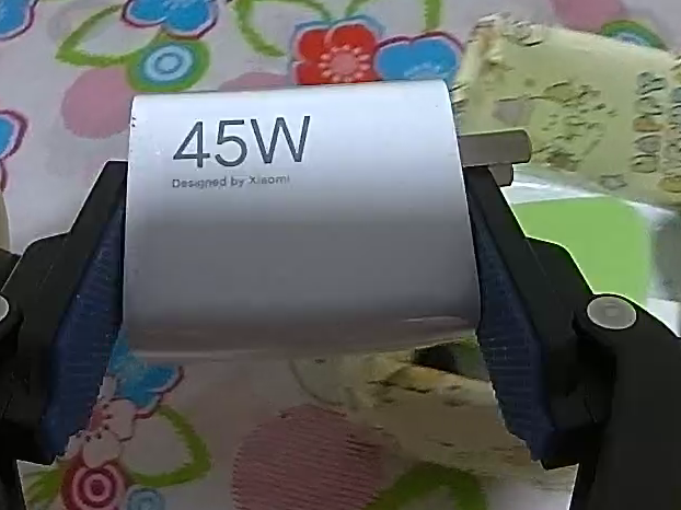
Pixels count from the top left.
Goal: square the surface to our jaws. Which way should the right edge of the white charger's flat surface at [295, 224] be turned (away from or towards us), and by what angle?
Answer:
turn it 2 deg away from us
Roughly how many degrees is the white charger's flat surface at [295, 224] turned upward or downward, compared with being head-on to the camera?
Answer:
14 deg upward
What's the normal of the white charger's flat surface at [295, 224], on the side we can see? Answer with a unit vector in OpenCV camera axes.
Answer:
x=0.03, y=-0.19, z=-0.98
